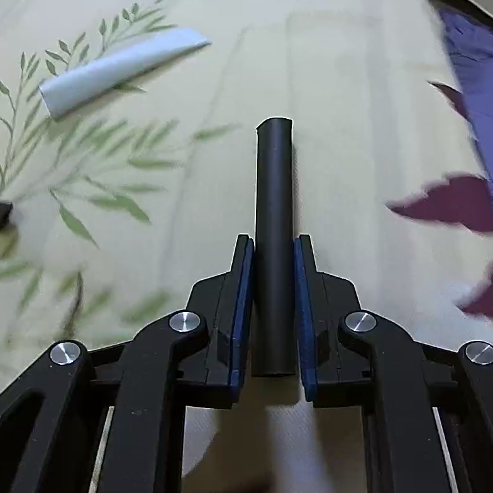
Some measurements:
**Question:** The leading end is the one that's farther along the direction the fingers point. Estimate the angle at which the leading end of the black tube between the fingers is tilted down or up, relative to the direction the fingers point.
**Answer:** 38 deg up

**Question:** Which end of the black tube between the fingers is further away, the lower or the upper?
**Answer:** Upper

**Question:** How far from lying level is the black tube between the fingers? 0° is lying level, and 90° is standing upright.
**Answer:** 2 deg

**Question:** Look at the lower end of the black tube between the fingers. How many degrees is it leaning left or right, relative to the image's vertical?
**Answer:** 0 deg

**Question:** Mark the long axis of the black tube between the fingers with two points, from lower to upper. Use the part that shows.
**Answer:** (x=274, y=376) and (x=275, y=118)

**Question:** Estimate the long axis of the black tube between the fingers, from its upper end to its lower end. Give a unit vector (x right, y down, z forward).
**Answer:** [-0.04, 0.92, -0.40]

